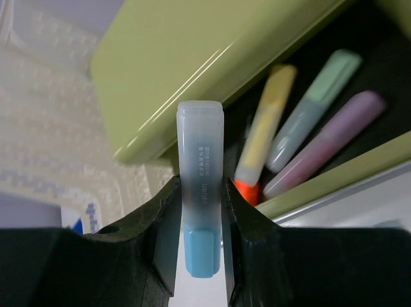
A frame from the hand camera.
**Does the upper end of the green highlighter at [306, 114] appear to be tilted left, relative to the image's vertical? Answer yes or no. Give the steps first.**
Ends: upper [352, 51]; lower [267, 168]
Result: No

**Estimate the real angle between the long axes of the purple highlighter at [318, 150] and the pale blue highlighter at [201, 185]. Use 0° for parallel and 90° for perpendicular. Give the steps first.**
Ends: right [379, 95]; left [266, 198]
Axis, left to right (right, down, forward): [0.61, -0.70, -0.37]
Other ends: upper [201, 100]; lower [202, 278]
Other axis, lower to upper: [0.00, -0.93, -0.37]
Result: 38°

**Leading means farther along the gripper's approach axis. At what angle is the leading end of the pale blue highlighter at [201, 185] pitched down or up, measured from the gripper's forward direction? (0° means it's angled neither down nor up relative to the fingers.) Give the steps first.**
Ends: upper [201, 100]; lower [202, 278]
Axis, lower to upper (right, down, forward): [0.00, -0.93, -0.37]
Fingers: [0.02, -0.77, 0.63]
Result: 61° up

